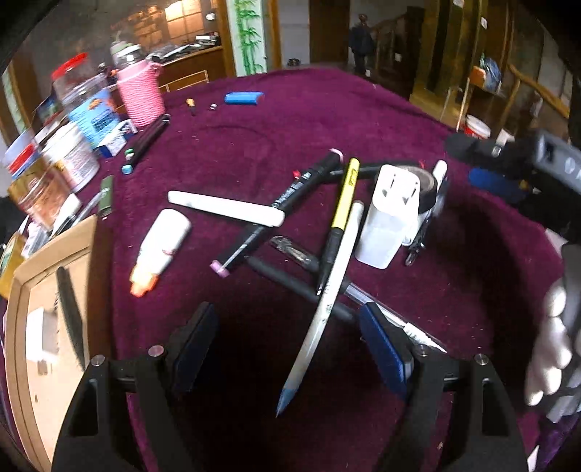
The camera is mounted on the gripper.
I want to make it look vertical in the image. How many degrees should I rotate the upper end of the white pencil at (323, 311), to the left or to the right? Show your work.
Ends: upper (360, 201); lower (276, 415)
Result: turn it 21° left
